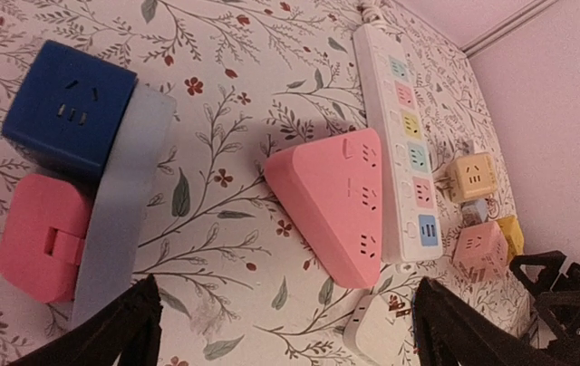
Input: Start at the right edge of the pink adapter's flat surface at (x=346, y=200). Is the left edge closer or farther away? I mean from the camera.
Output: Closer.
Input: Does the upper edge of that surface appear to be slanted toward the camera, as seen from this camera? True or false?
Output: False.
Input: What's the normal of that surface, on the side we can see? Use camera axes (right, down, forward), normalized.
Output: (0.69, -0.19, -0.70)
